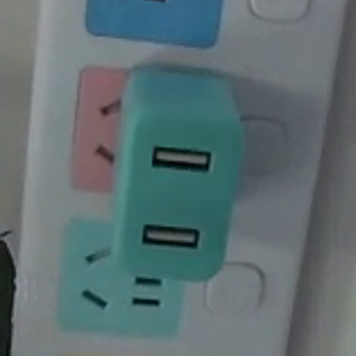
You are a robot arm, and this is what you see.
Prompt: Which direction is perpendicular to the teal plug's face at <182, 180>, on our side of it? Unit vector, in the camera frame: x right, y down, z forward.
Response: x=0.05, y=0.33, z=-0.94

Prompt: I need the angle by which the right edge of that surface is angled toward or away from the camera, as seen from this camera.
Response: away by 3 degrees

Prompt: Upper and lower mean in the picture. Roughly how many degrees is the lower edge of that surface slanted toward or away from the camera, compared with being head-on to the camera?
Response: away by 19 degrees

